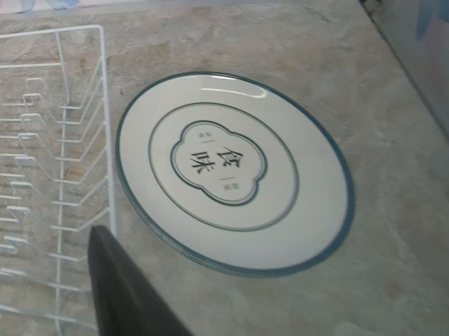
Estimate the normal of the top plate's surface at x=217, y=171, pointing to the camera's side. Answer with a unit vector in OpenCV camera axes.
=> (0.25, -0.37, -0.89)
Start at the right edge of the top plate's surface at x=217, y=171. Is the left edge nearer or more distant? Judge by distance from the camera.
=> nearer
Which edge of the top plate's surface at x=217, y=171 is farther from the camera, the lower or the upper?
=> the upper edge
